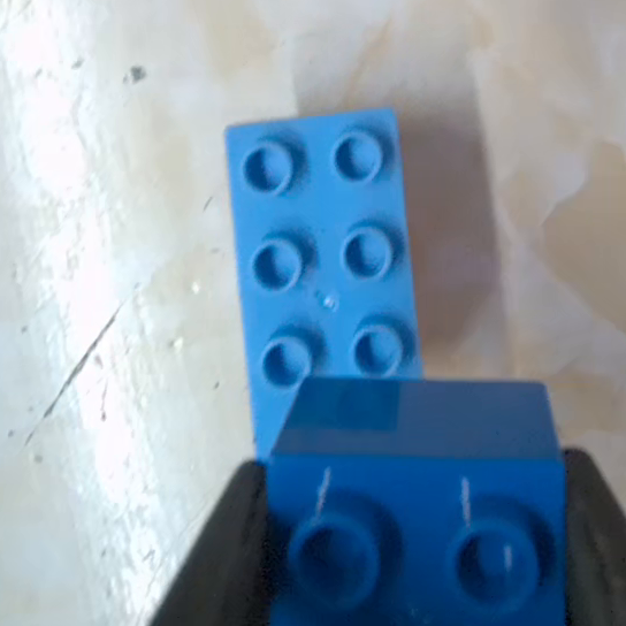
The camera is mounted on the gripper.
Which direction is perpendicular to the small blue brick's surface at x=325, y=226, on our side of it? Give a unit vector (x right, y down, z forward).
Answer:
(-0.12, 0.20, -0.97)
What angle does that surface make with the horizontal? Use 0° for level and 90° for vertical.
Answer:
2°.
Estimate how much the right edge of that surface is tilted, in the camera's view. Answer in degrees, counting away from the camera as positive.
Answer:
-6
